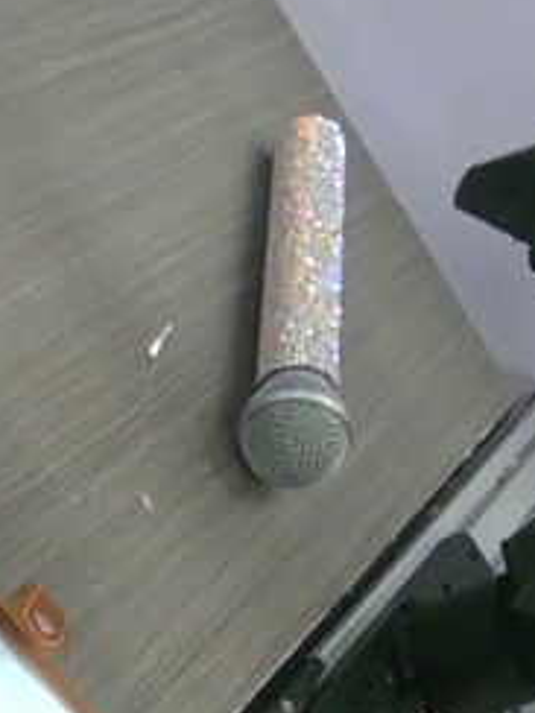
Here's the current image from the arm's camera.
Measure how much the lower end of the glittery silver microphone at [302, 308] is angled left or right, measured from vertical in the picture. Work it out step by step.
Ends: lower [292, 487]; upper [312, 118]
Result: 3 deg left
